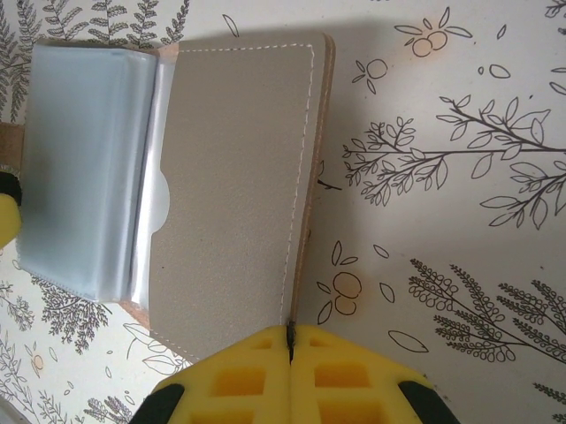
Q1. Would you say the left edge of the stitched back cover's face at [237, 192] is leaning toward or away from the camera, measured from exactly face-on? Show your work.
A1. Normal (right, down, forward): [-0.51, 0.05, -0.86]
Result: away

